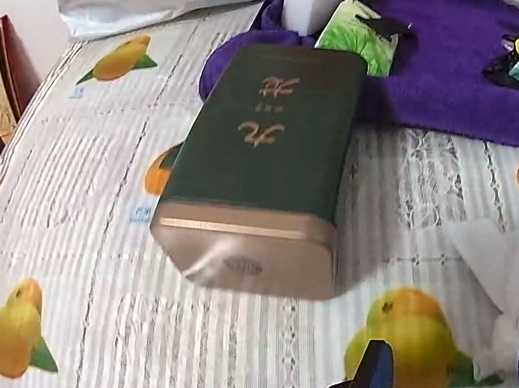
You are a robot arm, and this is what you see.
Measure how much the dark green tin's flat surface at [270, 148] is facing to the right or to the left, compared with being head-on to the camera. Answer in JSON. {"direction": "left", "degrees": 9}
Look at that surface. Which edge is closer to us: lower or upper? Lower
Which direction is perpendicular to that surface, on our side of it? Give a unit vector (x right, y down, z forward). (-0.16, -0.58, -0.80)
